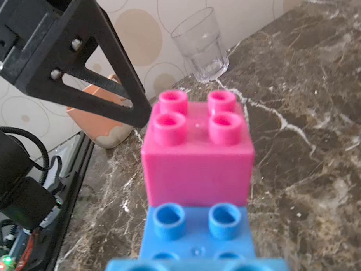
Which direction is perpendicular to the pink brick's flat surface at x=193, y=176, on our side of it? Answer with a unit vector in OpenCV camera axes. x=-0.04, y=0.41, z=-0.91
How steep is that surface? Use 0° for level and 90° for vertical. 83 deg
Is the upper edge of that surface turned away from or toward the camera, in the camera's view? toward
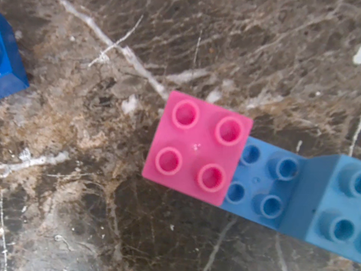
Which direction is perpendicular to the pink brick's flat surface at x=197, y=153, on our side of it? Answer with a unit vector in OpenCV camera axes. x=0.15, y=-0.21, z=-0.97
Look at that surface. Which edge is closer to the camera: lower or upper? lower
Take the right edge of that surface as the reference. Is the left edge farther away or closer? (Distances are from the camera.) closer
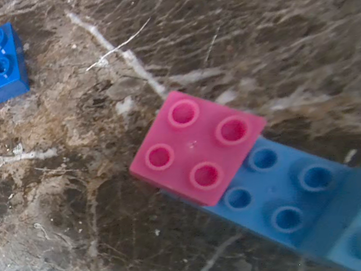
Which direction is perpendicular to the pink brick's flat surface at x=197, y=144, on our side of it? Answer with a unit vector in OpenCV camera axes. x=0.13, y=-0.21, z=-0.97
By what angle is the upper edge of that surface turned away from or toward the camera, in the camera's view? away by 11 deg
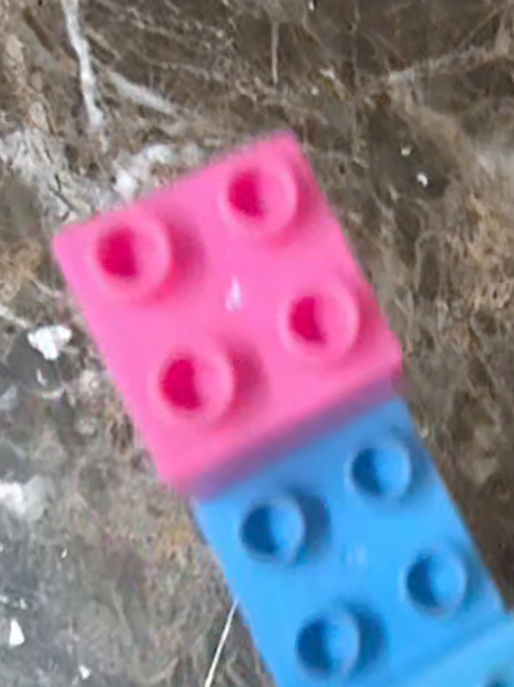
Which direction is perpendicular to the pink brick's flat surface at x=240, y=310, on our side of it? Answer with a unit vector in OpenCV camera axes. x=-0.07, y=-0.17, z=-0.98
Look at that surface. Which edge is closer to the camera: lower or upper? lower
